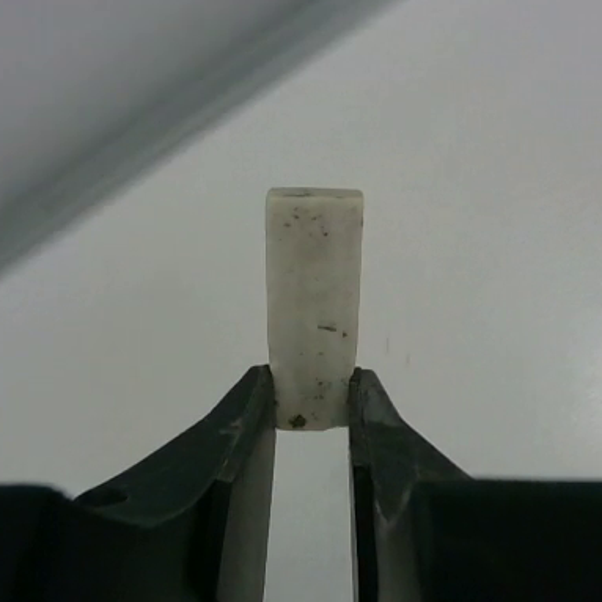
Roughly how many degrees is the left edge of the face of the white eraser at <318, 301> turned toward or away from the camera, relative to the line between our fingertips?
0°
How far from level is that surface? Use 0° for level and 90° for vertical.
36°
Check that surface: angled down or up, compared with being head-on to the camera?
down
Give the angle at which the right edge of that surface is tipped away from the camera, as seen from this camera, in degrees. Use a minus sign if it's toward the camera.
-2
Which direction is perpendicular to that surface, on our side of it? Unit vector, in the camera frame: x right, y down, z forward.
[-0.05, 0.31, -0.95]
